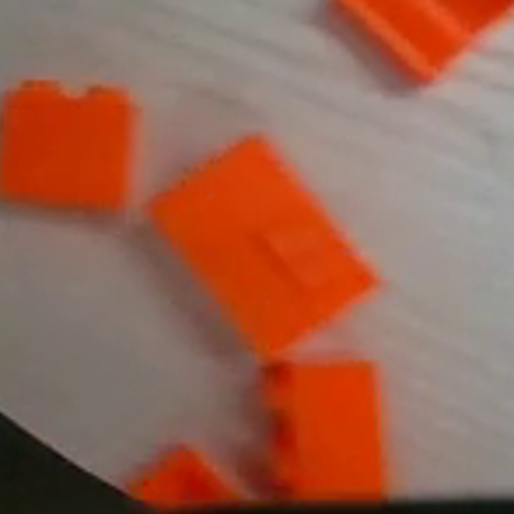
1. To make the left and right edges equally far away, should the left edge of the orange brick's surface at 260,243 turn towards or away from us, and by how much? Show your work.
Normal (right, down, forward): [0.09, -0.03, -1.00]
Result: turn it 5° away from us
